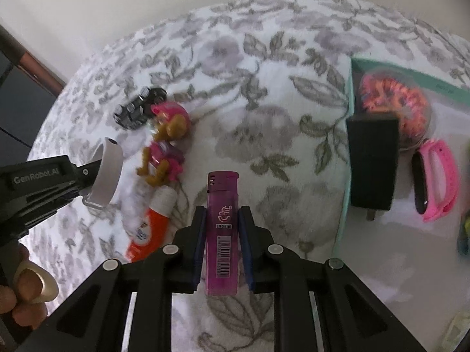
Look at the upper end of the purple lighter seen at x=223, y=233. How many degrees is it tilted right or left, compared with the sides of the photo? 0 degrees
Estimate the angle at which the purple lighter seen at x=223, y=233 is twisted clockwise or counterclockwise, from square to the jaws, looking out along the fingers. 0 degrees
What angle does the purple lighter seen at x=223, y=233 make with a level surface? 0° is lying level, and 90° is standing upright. 0 degrees
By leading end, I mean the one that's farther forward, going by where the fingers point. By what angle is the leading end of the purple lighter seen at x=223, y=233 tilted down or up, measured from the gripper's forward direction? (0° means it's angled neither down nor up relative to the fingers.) Up by 51 degrees
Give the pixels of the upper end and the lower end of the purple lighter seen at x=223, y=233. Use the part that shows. x=222, y=171 and x=223, y=295
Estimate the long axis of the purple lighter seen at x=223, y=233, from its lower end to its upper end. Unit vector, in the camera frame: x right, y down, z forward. [-0.03, -0.94, 0.34]
